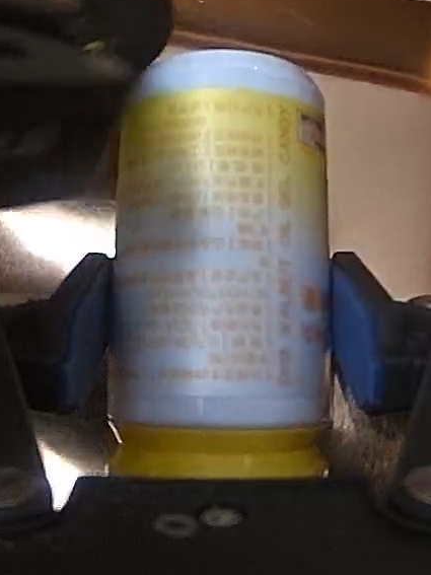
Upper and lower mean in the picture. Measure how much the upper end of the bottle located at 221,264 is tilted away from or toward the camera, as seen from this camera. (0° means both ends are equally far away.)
4° away
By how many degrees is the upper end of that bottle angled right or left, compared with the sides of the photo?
1° right
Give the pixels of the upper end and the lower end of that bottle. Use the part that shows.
224,50 and 217,478
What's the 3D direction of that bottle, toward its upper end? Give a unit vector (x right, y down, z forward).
x=0.02, y=-1.00, z=0.03
